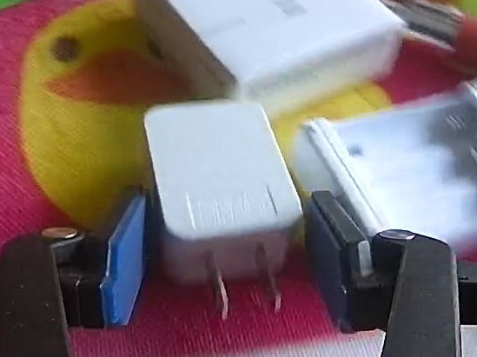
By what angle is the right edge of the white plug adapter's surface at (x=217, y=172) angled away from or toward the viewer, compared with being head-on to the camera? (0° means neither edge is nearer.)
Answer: 1° toward the viewer
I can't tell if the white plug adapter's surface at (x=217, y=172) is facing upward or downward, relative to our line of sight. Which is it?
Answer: upward
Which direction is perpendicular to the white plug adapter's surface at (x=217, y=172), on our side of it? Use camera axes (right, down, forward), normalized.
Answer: x=0.01, y=-0.66, z=-0.75
